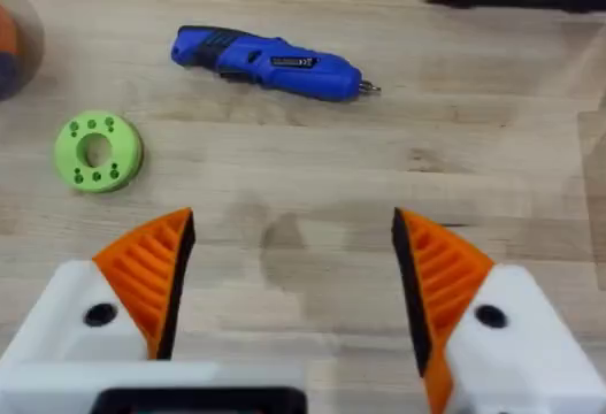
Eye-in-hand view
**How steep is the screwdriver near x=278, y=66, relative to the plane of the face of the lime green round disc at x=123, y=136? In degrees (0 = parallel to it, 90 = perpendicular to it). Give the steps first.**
Ends: left x=173, y=39; right x=379, y=92
Axis, right to left (right, down, forward): x=-0.97, y=-0.26, z=0.02
Other normal: x=0.02, y=-0.06, z=-1.00
Result: 2 degrees.

